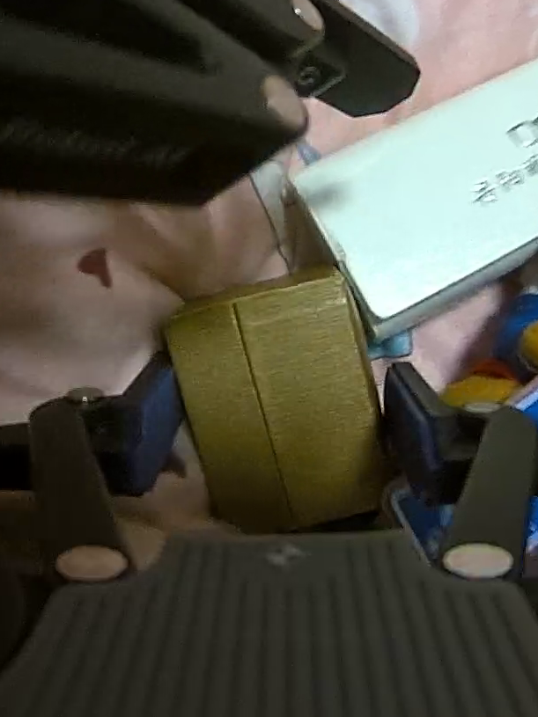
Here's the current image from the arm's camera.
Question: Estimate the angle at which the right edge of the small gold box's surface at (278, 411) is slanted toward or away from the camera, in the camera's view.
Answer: 2° away

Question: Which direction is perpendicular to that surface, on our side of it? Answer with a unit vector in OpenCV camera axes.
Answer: [0.02, 0.05, -1.00]

